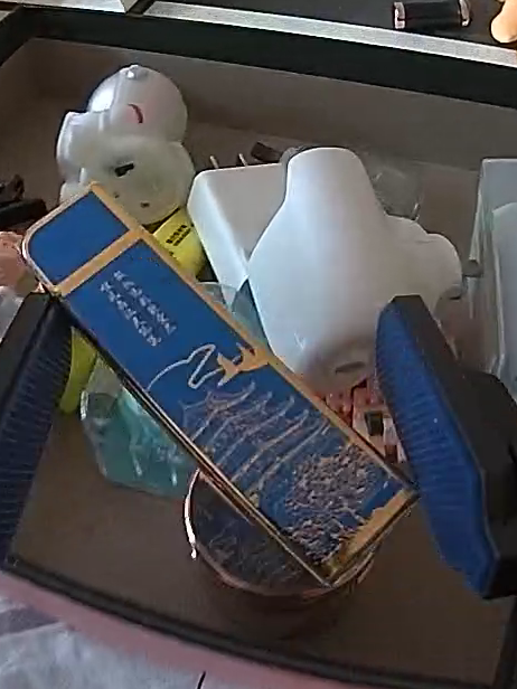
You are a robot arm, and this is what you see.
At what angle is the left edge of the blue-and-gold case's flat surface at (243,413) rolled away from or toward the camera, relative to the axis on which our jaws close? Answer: 1 degree away from the camera
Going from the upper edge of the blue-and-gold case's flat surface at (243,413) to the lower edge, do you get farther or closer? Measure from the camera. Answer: closer
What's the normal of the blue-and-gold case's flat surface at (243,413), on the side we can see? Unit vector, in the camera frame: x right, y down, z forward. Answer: x=0.04, y=-0.36, z=-0.93
